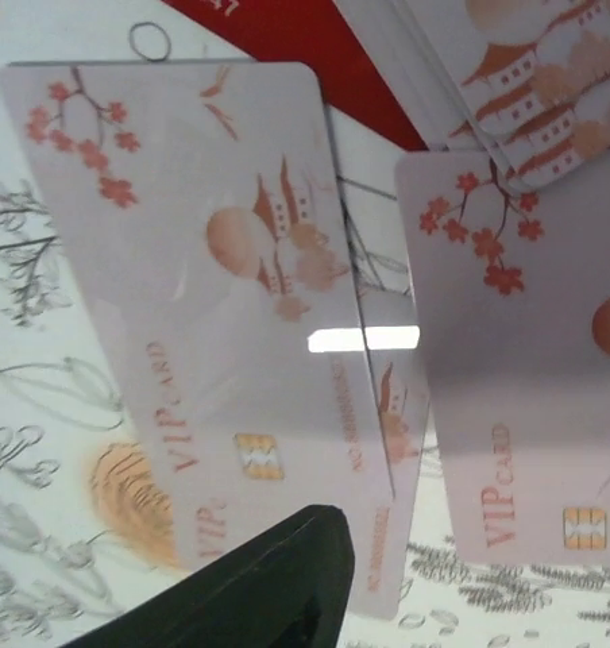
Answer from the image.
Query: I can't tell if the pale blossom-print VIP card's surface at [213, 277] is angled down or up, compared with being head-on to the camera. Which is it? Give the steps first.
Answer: Normal (right, down, forward): [-0.48, 0.41, -0.78]
Result: down
